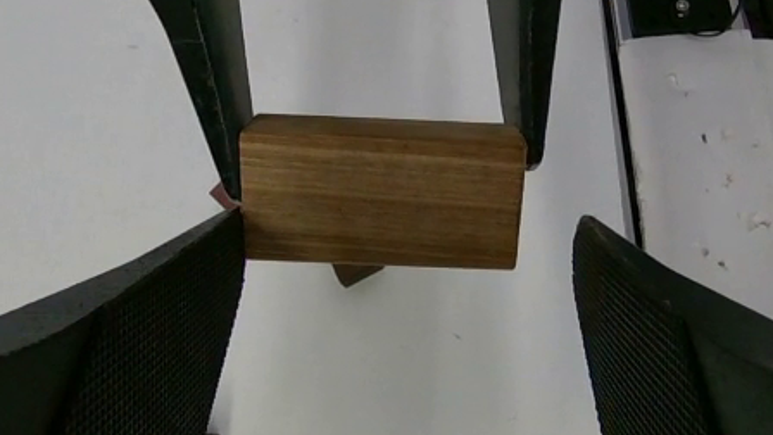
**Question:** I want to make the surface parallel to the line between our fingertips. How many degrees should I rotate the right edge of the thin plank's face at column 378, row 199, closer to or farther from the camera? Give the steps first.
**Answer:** Normal (right, down, forward): x=-0.07, y=0.41, z=-0.91
Line between the fingertips: x=1.00, y=0.02, z=-0.07
Result: 0 deg

